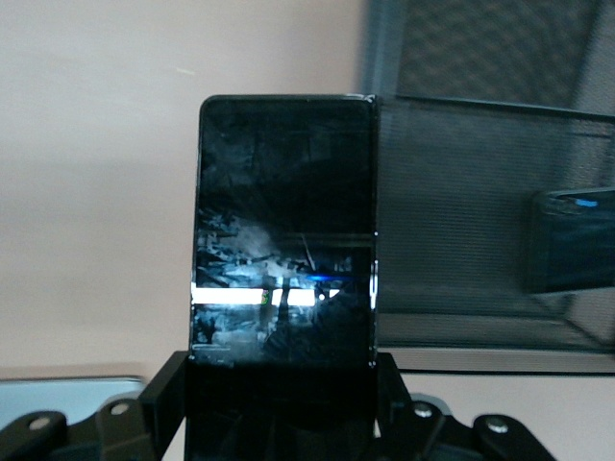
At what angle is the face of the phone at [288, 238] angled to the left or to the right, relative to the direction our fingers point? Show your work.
Normal (right, down, forward): [-0.06, -0.12, -0.99]
Fingers: [0.00, -0.11, 0.99]
Result: left by 3°
